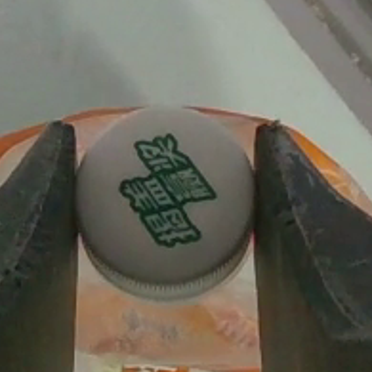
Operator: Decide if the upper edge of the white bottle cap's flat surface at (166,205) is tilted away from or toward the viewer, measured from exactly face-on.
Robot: Away from the viewer.
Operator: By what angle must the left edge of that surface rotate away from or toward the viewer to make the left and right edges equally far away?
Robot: Turn it 2° away from the viewer.
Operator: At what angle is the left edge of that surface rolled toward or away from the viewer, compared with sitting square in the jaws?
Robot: 3° toward the viewer.
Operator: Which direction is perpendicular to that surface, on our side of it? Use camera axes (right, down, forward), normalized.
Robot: x=0.05, y=-0.31, z=-0.95
